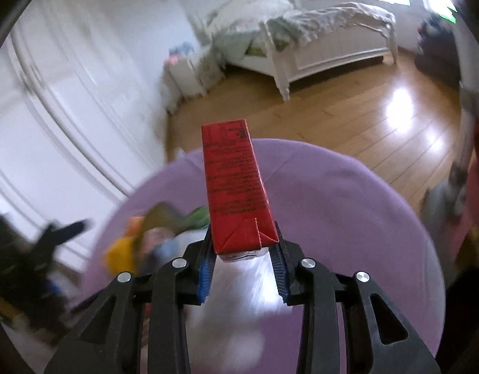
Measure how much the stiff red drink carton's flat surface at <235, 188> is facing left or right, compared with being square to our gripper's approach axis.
left by 2°
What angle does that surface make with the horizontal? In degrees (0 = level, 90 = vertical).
24°
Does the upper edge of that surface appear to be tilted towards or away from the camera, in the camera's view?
away
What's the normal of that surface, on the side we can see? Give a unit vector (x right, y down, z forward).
(-0.03, -0.42, -0.91)
